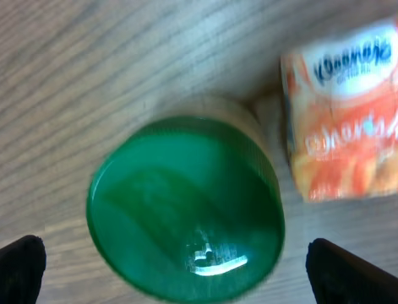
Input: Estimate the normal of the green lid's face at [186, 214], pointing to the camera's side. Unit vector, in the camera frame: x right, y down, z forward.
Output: [-0.13, 0.27, -0.95]
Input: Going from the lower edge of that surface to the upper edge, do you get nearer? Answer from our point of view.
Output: yep
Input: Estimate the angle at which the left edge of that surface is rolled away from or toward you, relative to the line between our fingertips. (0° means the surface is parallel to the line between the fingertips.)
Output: away by 11°
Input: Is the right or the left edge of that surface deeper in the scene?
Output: left
